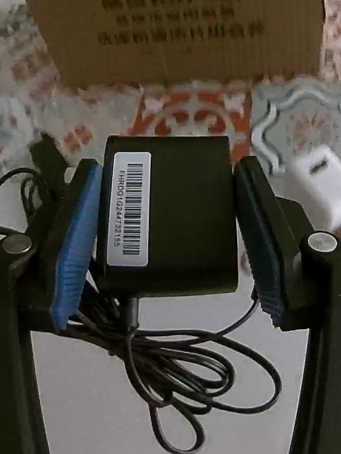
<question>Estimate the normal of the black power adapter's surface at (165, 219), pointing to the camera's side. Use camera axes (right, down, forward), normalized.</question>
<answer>x=-0.01, y=-0.24, z=-0.97</answer>
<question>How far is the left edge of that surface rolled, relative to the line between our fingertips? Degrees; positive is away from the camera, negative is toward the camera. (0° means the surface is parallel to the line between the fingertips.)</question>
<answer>1</answer>
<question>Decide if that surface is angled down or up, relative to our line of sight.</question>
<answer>Up.</answer>
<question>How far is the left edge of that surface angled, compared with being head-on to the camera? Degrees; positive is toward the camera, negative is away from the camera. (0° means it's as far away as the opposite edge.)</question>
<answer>-1</answer>
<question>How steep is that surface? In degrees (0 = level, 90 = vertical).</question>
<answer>17 degrees.</answer>
